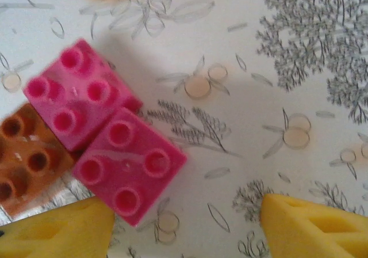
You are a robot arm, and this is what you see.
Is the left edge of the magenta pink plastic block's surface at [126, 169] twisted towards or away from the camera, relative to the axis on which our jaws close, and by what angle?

1° away from the camera

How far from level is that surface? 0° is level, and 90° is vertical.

3°

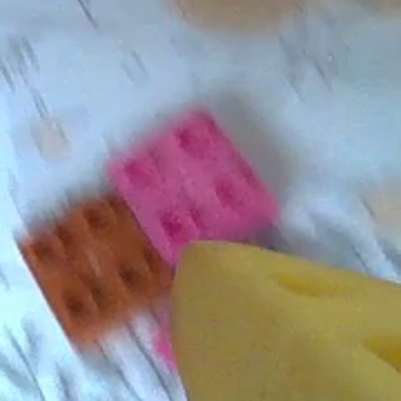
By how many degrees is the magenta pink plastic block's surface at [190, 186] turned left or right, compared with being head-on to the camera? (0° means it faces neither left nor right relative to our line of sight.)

6° left

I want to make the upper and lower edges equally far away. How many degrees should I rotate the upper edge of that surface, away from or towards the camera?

turn it 10° towards the camera

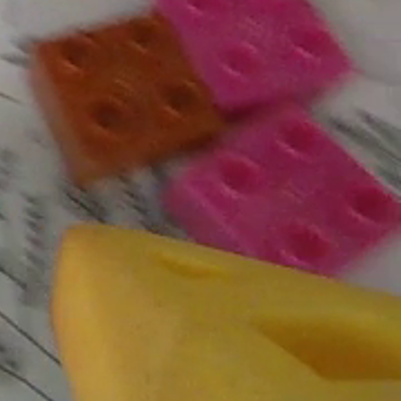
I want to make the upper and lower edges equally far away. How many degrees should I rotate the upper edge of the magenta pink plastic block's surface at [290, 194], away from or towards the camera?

turn it 18° towards the camera

